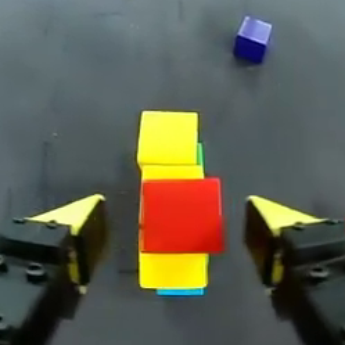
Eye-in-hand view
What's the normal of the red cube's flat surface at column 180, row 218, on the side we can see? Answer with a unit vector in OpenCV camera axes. (-0.03, -0.10, -0.99)
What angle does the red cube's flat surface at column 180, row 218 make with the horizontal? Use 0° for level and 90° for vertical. 11°
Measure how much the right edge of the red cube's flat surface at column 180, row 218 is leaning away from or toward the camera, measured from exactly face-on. 0°
